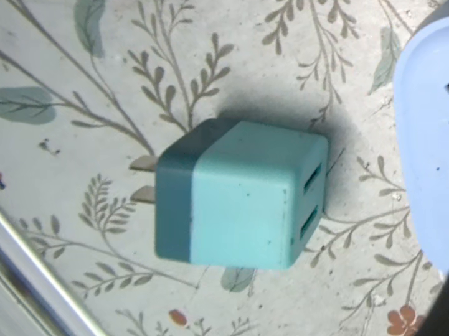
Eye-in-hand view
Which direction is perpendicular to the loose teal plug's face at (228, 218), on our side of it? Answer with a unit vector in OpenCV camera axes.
x=-0.49, y=0.54, z=-0.69
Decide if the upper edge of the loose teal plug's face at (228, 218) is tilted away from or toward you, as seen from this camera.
toward
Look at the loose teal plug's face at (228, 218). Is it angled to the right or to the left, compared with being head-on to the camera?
left
